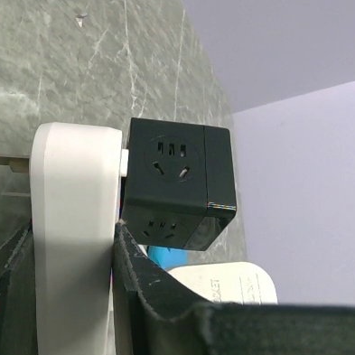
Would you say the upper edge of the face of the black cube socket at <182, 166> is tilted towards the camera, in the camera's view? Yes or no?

No

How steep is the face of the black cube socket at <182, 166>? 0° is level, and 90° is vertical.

56 degrees

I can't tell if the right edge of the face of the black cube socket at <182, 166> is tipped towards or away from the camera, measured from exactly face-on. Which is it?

Away

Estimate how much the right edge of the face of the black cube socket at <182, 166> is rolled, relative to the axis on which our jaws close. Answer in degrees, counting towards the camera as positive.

-2

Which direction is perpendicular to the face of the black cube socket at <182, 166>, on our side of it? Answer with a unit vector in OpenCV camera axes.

[0.23, -0.54, -0.81]

